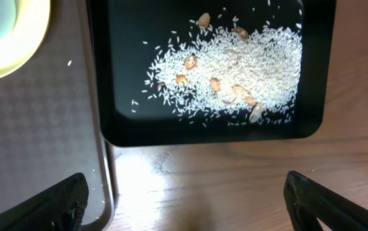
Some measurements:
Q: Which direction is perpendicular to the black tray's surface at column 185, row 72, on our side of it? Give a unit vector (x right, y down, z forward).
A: [0.12, 0.19, -0.97]
